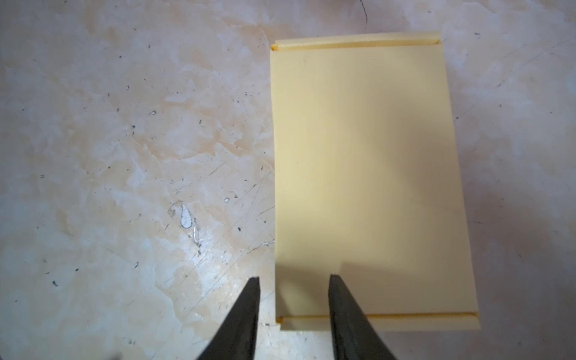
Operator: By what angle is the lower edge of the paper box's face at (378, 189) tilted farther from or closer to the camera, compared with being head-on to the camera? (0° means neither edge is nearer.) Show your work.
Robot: Normal (right, down, forward): [-0.03, -0.12, -0.99]
Result: 5° closer.
